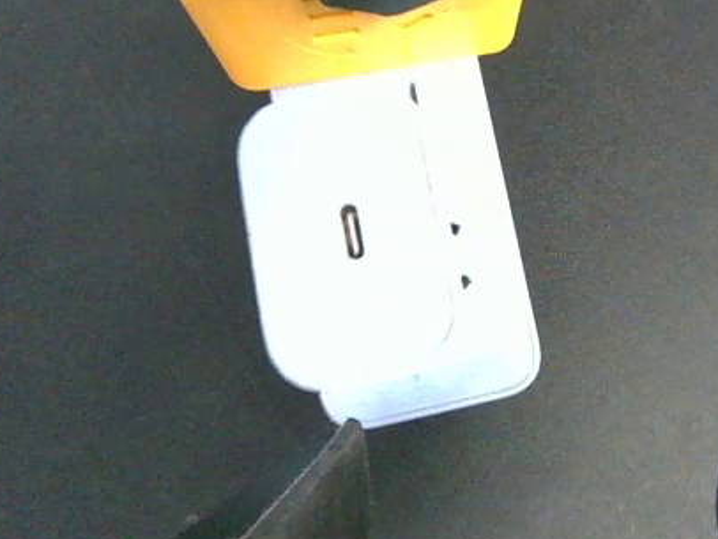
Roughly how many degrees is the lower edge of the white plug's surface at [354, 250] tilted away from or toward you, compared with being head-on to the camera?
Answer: 6 degrees toward
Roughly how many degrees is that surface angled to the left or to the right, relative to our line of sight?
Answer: 5 degrees left
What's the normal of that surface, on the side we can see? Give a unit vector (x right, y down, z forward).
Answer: (-0.09, -0.08, -0.99)
